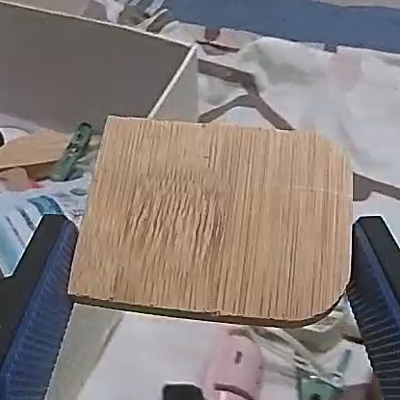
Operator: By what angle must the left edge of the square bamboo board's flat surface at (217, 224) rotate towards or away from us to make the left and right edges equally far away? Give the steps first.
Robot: Normal (right, down, forward): (-0.10, -0.39, -0.92)
Result: turn it 5 deg towards us
